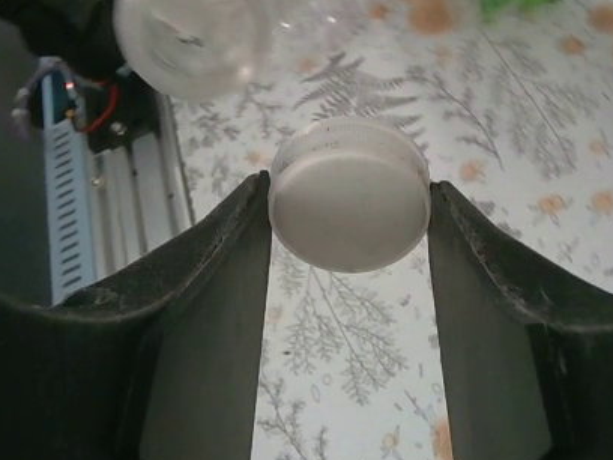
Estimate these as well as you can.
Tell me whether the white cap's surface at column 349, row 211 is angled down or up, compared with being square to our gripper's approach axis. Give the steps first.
Normal (right, down, forward): [-0.05, 0.61, -0.79]
Fingers: [0.06, -0.87, 0.49]
Result: Up.
